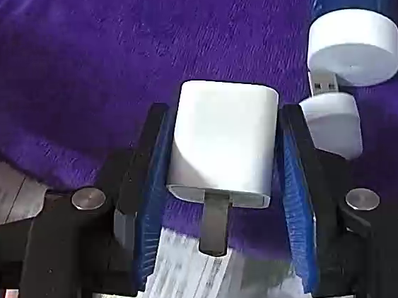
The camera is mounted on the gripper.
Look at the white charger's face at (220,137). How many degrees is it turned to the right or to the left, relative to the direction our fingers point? 10° left
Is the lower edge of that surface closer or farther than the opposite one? Closer
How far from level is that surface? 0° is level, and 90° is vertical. 6°
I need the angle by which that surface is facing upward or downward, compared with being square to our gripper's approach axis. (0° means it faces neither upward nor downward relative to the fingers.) 44° up
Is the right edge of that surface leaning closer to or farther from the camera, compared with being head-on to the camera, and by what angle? 8° closer
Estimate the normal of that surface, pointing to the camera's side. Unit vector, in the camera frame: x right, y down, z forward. [-0.17, -0.18, -0.97]
